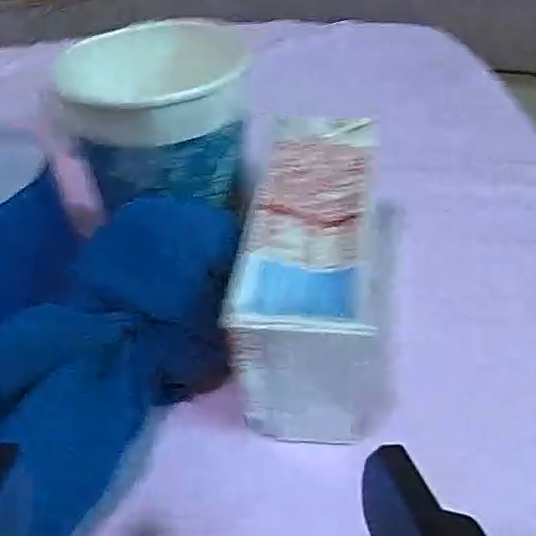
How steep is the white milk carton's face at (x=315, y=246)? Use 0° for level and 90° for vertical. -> 3 degrees.
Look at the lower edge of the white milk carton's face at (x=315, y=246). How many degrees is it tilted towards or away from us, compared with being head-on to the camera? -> Towards by 50 degrees.
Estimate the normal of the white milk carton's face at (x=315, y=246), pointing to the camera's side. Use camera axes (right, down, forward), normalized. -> (0.03, -0.74, -0.67)
